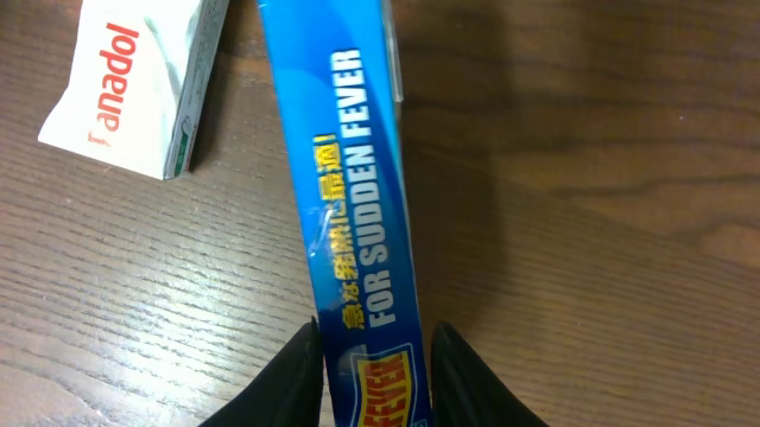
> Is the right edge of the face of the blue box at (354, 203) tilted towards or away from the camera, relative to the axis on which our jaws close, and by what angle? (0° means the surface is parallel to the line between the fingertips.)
away by 5 degrees
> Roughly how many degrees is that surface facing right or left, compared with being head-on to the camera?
right by 1 degree
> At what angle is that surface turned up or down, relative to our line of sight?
down by 2 degrees
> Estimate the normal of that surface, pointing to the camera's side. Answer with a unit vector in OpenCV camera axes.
[0.09, 0.06, -0.99]
